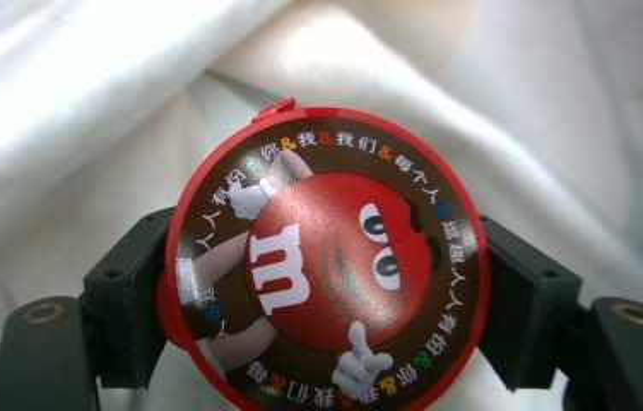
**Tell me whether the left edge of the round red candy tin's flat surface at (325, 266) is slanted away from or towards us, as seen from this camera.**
Towards

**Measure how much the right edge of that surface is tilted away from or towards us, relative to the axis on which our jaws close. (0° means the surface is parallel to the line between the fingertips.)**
2 deg away

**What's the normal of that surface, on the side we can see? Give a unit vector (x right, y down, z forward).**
[0.15, -0.18, -0.97]

